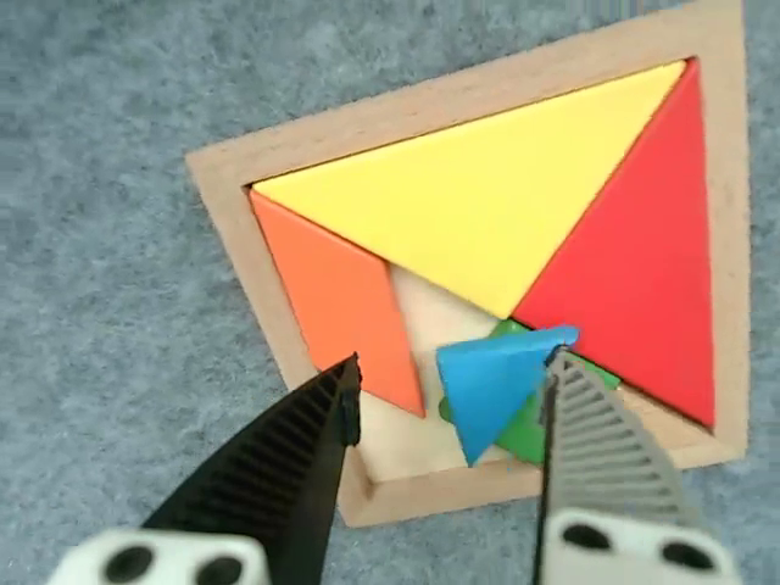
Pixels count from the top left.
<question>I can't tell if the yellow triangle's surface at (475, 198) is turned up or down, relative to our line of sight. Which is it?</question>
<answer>Down</answer>
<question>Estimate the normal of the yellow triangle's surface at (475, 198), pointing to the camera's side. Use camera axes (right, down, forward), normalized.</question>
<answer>(-0.04, 0.43, -0.90)</answer>
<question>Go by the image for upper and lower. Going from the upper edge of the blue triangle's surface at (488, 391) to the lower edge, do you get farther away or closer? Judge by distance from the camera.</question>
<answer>Farther away</answer>
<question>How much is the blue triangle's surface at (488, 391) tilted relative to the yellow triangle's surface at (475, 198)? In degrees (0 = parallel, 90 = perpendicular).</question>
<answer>4 deg</answer>
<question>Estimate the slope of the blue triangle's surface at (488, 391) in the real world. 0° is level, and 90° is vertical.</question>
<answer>5 deg</answer>
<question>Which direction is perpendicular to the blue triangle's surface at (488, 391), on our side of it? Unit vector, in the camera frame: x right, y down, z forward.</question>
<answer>(-0.10, 0.46, -0.88)</answer>
